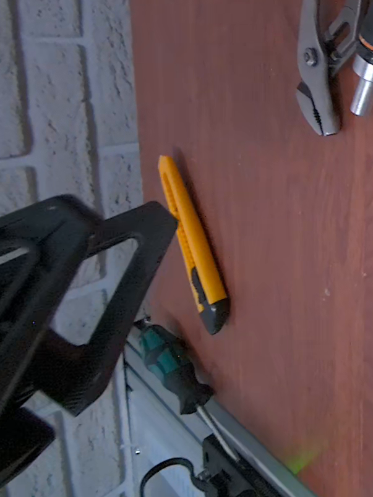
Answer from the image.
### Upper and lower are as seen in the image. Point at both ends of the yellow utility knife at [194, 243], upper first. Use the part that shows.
[165, 154] and [222, 330]

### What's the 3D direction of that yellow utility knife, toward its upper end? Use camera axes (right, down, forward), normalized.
(-0.31, -0.91, 0.27)

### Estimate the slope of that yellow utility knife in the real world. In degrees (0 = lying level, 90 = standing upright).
0°

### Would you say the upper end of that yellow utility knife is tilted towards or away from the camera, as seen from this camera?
Away

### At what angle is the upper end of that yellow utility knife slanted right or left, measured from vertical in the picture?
18° left

